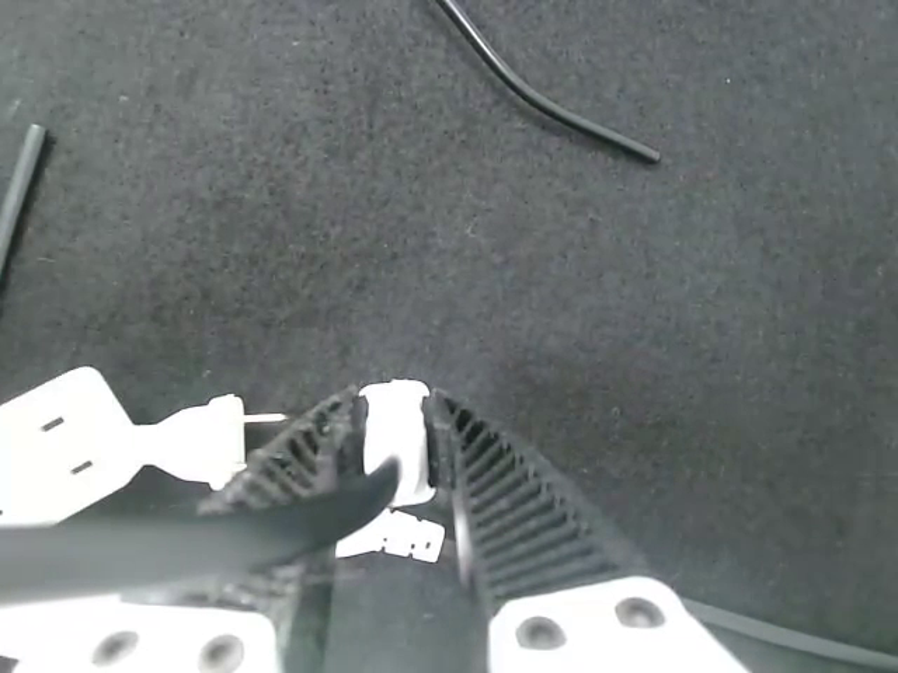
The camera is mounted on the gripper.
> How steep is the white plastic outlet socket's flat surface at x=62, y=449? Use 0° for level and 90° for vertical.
23°
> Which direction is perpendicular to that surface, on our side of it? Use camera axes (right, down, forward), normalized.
(0.41, -0.14, -0.90)
